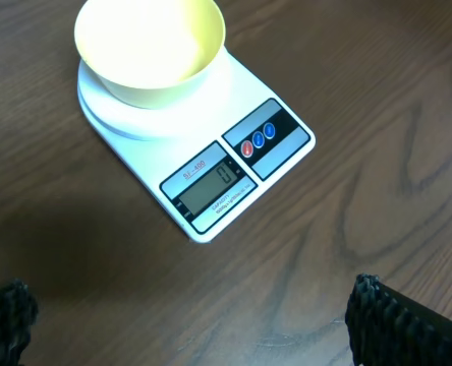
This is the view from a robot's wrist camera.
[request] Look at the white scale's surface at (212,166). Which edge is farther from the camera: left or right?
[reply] Right.
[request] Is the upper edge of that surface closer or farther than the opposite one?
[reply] Farther.
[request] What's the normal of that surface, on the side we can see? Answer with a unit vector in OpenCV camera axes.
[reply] (0.19, -0.31, -0.93)
